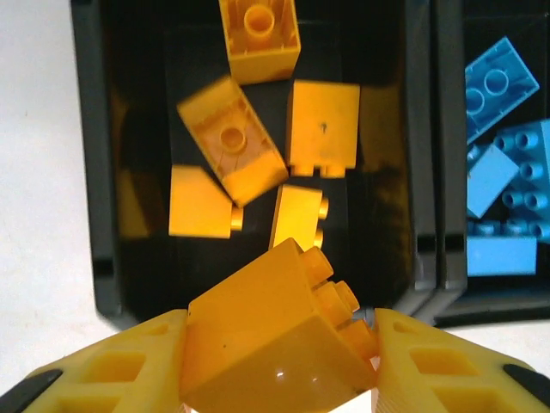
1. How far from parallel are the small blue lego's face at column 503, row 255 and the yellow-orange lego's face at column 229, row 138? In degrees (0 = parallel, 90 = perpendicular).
1°
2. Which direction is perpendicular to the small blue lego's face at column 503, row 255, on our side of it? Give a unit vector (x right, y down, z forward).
[0.06, 0.04, -1.00]
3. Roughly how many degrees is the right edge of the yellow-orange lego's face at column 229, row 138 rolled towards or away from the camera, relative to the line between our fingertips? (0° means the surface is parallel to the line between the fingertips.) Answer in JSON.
{"direction": "away", "degrees": 4}
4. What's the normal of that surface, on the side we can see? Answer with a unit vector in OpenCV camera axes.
[0.06, 0.06, -1.00]
